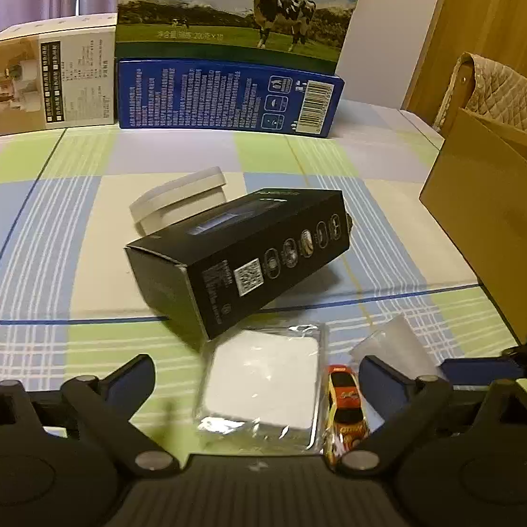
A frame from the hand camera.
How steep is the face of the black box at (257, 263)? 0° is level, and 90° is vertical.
52 degrees

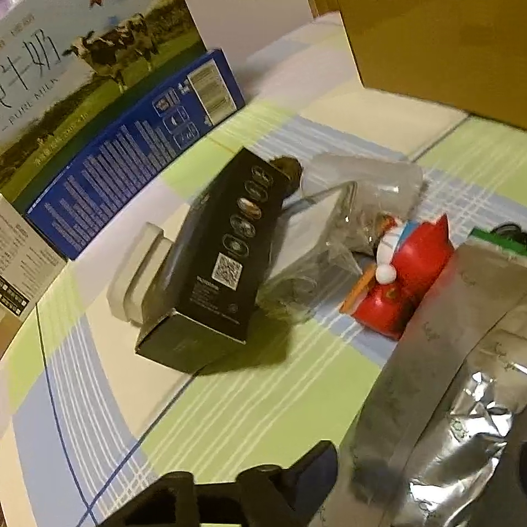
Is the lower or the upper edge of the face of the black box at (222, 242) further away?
upper

